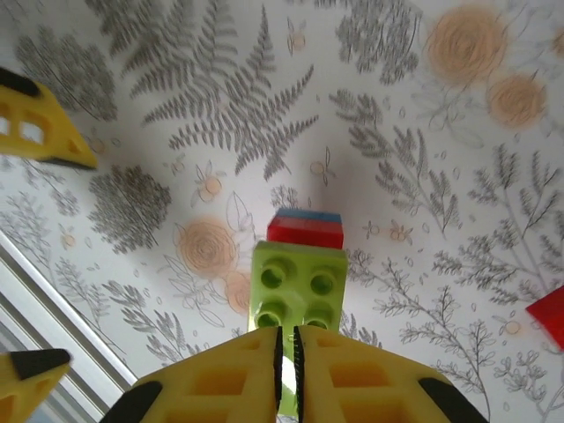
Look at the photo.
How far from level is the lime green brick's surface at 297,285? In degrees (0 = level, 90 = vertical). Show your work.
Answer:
Normal (right, down, forward): x=-0.02, y=0.18, z=-0.98
Up: x=-0.13, y=0.21, z=-0.97
Result: 7°
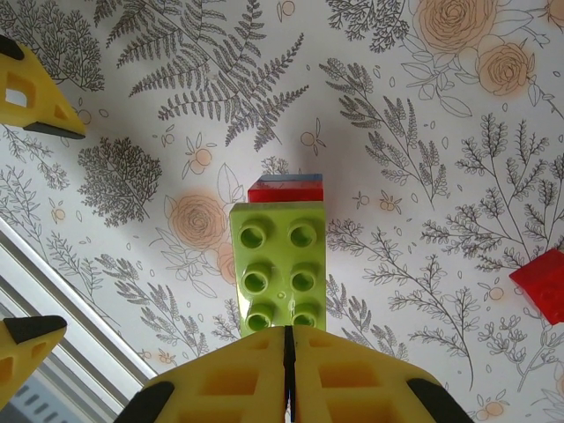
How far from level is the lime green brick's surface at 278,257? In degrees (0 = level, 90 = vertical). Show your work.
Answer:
Normal (right, down, forward): x=-0.06, y=0.29, z=-0.96
Up: x=-0.10, y=0.27, z=-0.96
Result: 3°
